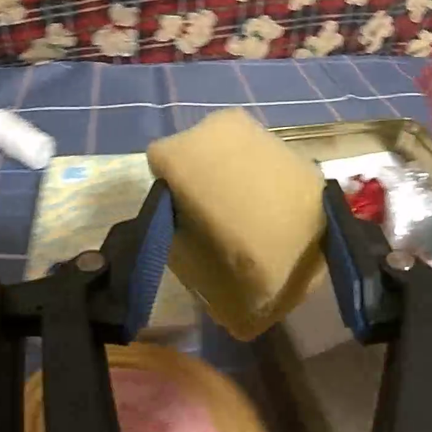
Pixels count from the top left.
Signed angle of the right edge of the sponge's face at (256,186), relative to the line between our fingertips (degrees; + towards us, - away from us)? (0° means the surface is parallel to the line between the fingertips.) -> -3
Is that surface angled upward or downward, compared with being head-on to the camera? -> Up
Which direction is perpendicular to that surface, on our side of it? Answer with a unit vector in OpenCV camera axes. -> x=0.01, y=-0.54, z=-0.84
